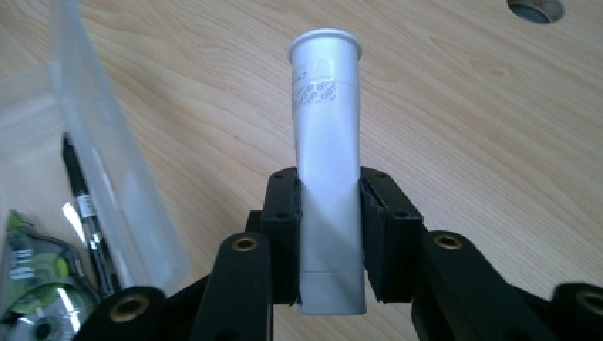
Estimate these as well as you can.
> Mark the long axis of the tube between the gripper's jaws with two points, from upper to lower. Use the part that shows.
column 320, row 29 and column 333, row 314
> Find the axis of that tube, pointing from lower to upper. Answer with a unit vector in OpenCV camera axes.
x=-0.02, y=-0.97, z=0.22
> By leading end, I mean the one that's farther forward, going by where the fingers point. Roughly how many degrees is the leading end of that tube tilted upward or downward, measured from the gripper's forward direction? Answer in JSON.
{"direction": "up", "degrees": 59}
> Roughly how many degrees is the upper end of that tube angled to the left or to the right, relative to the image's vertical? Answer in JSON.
{"direction": "left", "degrees": 3}
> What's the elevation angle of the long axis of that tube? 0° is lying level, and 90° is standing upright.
12 degrees
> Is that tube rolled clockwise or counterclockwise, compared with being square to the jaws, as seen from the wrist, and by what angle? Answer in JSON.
{"direction": "CCW", "degrees": 2}
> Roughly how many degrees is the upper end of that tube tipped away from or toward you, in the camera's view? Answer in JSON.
{"direction": "away", "degrees": 15}
